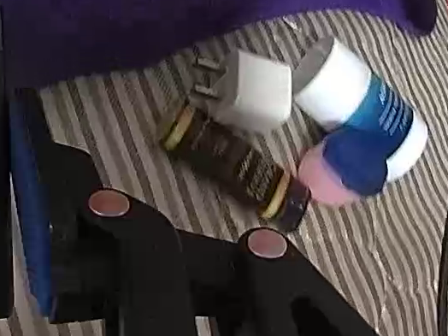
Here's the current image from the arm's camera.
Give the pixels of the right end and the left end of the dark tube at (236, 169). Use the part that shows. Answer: (303, 218) and (168, 120)
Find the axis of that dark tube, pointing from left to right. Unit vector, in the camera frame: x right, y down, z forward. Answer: x=0.76, y=0.55, z=0.34
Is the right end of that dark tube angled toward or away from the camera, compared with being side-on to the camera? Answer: away from the camera
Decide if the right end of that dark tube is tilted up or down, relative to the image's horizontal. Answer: down
